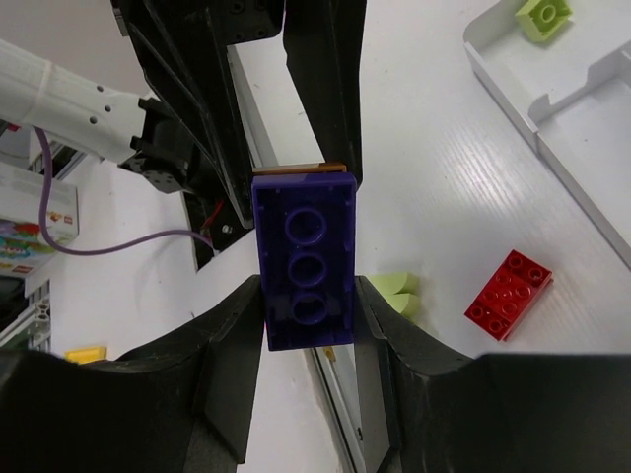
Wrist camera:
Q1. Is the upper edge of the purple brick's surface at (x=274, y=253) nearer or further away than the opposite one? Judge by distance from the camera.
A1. Nearer

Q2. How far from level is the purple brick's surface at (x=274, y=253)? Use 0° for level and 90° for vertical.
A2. 53 degrees

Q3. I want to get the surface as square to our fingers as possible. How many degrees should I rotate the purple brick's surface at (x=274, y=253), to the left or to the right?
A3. Turn it to the left by 7 degrees

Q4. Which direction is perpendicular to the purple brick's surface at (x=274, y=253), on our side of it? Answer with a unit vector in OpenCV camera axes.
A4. (0.08, 0.39, -0.92)

